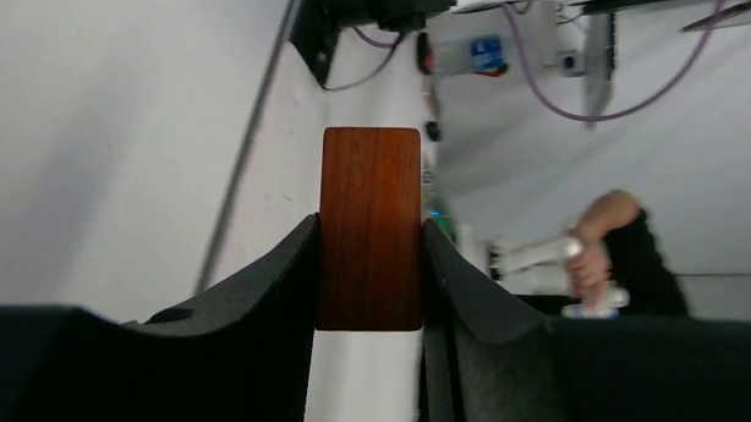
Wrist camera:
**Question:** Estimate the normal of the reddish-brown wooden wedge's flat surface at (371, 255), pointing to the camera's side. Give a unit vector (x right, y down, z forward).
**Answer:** x=0.08, y=-0.27, z=-0.96

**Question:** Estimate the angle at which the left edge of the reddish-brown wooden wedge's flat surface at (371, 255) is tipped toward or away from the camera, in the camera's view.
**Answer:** 4 degrees toward

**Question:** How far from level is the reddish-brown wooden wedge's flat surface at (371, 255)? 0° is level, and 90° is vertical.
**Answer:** 66 degrees

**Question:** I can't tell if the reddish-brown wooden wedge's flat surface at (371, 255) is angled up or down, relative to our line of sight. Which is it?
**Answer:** up

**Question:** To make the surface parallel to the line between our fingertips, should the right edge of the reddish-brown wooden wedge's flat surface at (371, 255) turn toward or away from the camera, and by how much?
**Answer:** turn it 6 degrees toward the camera

